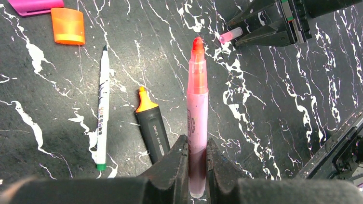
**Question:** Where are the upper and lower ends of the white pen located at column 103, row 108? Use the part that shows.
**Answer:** column 106, row 45 and column 101, row 170

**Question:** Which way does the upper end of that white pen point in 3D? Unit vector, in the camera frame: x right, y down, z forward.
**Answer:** x=0.03, y=-0.99, z=0.11

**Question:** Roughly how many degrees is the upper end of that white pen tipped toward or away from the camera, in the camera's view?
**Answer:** 4° away

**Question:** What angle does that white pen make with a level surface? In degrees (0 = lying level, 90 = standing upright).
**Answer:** 1°

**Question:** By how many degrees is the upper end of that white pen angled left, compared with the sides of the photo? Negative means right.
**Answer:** -2

